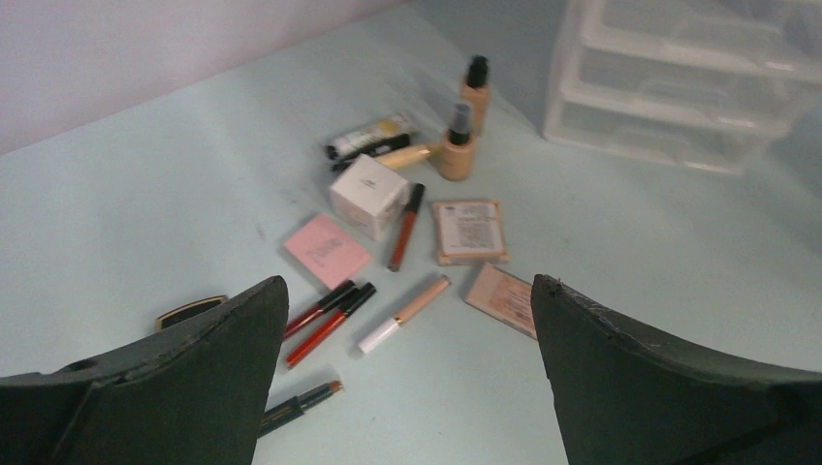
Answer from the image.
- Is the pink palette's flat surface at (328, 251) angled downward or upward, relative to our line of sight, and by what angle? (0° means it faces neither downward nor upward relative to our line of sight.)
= 28° upward
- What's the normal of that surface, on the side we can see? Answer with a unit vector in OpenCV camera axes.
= [0.01, -0.50, -0.87]
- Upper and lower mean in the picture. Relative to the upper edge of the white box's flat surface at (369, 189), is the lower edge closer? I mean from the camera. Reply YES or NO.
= YES
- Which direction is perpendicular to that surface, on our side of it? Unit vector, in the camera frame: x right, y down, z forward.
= [0.02, -0.51, -0.86]
